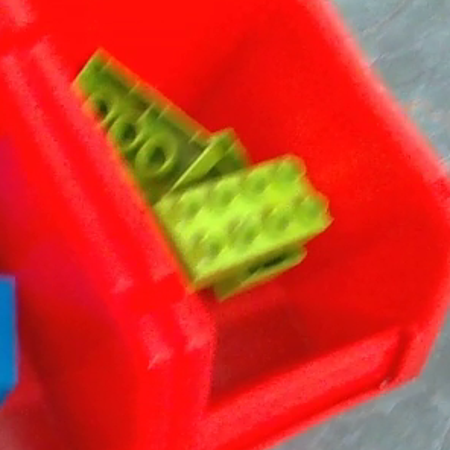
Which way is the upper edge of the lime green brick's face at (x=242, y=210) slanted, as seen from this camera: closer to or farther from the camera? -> Farther from the camera
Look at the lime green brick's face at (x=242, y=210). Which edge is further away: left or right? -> The right edge
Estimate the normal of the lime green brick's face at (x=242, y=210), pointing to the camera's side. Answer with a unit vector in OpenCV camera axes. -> [0.52, -0.42, -0.74]
